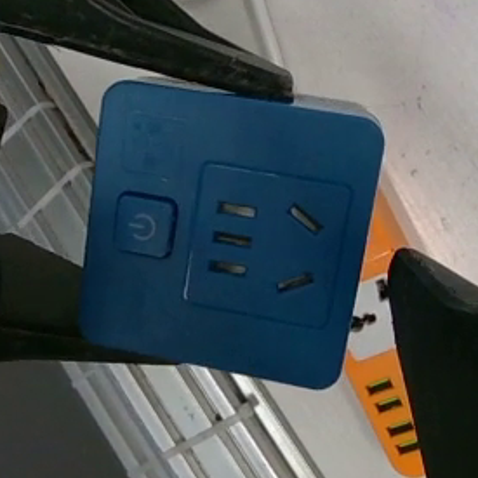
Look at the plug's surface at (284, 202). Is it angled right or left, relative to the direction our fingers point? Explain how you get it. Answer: Normal (right, down, forward): x=-0.13, y=0.23, z=-0.97
Fingers: x=-0.01, y=-0.82, z=0.57
Result: Left.
